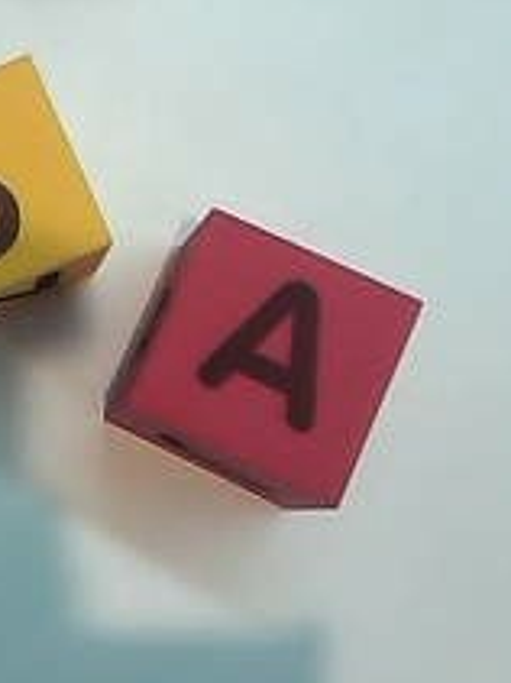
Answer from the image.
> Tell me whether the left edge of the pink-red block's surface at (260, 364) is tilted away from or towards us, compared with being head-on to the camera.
Towards
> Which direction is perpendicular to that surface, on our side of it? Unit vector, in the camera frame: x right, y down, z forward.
(0.19, -0.10, -0.98)
